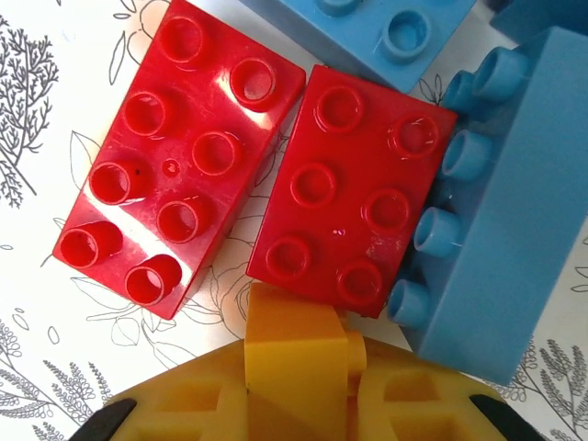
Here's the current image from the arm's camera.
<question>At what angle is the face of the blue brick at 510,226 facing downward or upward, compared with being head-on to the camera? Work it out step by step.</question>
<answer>Normal (right, down, forward): x=-0.05, y=0.14, z=-0.99
Result: 10° down</answer>
